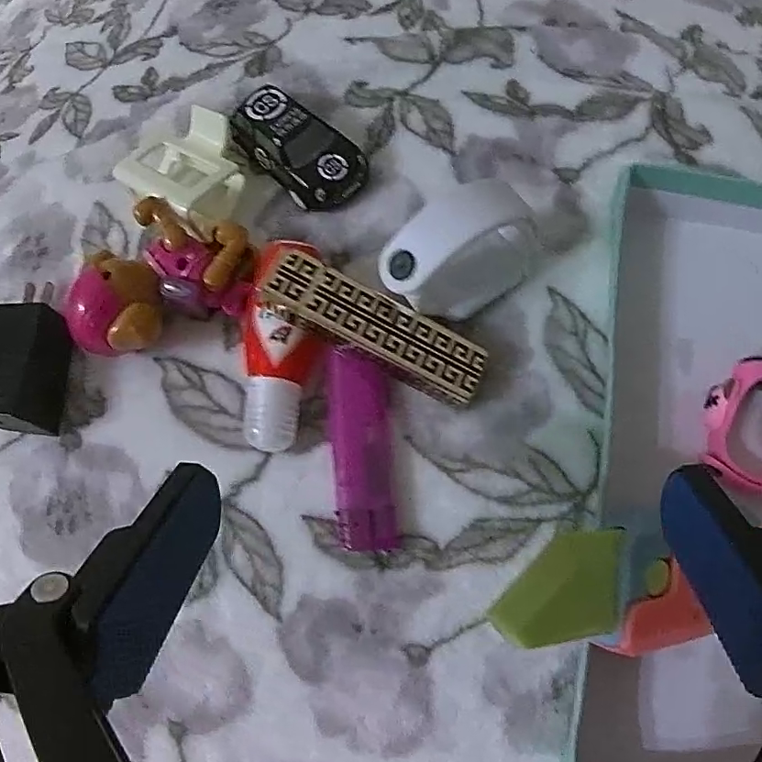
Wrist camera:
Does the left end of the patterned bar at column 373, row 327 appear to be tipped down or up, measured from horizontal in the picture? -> up
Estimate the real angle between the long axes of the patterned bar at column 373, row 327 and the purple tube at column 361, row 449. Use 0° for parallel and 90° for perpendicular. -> 60 degrees
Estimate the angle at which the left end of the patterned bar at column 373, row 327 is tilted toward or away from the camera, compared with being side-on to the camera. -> 2 degrees toward
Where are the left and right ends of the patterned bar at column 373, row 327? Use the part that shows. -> column 268, row 268 and column 478, row 385
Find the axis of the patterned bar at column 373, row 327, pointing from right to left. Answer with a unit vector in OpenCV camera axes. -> (-0.88, -0.48, -0.08)
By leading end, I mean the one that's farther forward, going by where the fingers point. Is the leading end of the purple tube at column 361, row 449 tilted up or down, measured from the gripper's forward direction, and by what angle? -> 52 degrees up
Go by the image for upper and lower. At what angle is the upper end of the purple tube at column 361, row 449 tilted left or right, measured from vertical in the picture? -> 5 degrees left
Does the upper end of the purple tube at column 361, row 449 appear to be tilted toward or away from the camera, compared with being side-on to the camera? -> away
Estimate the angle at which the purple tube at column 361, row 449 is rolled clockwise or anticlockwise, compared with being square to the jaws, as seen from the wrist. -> 8 degrees anticlockwise
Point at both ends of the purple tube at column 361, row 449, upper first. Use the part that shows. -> column 353, row 344 and column 370, row 554
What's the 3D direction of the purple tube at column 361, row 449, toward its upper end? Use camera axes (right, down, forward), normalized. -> (-0.08, -0.96, 0.27)
